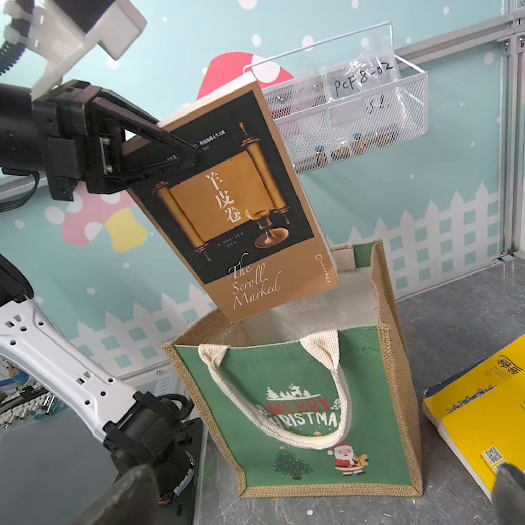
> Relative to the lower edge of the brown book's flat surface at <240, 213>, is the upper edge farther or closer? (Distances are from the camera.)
Closer.
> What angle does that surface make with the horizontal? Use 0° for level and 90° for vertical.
86 degrees.
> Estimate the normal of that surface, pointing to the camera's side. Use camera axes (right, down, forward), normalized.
x=0.00, y=0.49, z=-0.87
